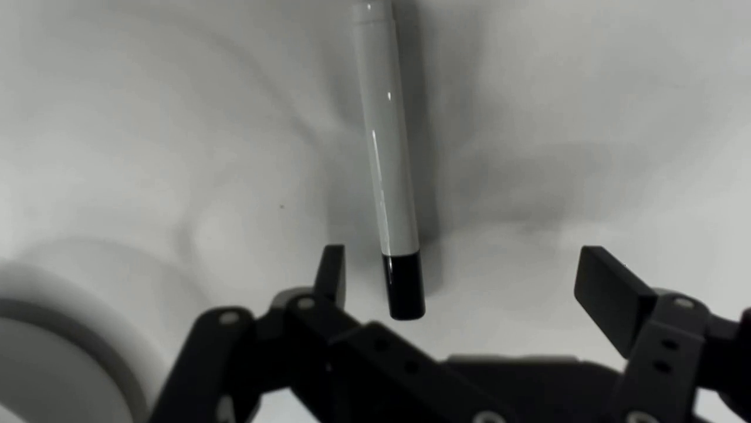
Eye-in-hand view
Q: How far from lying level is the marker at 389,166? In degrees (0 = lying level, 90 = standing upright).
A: 8 deg
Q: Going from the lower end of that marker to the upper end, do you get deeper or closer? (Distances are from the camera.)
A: Closer
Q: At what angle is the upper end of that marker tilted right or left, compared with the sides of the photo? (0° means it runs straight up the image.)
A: 7 deg left
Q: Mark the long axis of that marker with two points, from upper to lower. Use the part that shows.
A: 368,1 and 409,319
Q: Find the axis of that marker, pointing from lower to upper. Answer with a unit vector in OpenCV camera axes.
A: x=-0.13, y=-0.96, z=-0.23
